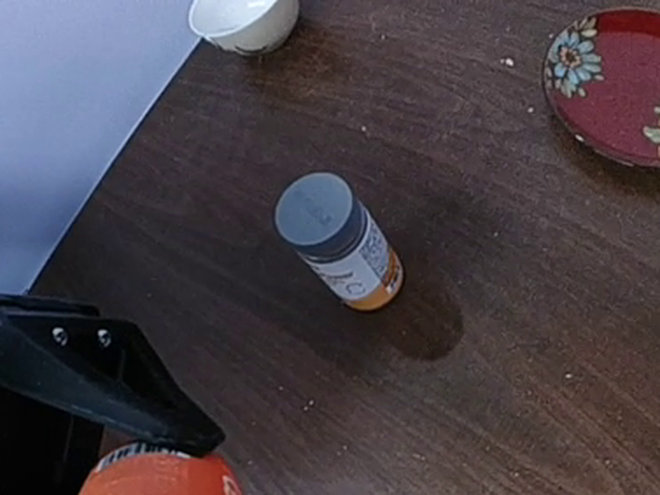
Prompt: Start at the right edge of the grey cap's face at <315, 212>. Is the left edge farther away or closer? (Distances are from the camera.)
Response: farther away

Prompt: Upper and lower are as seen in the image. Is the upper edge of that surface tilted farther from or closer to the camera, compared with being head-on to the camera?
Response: farther

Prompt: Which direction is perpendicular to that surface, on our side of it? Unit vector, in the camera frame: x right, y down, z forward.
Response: x=-0.38, y=-0.41, z=-0.83

